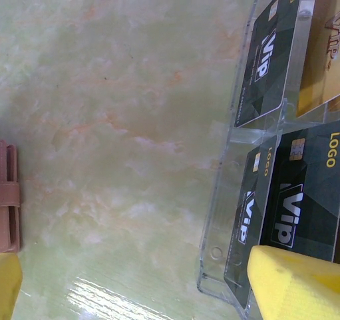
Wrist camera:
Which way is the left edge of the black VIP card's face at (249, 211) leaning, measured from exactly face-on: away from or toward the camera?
Away.
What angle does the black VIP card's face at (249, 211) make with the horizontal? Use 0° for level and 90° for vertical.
77 deg.
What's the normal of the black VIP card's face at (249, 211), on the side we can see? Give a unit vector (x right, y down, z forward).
[-0.98, -0.21, 0.03]
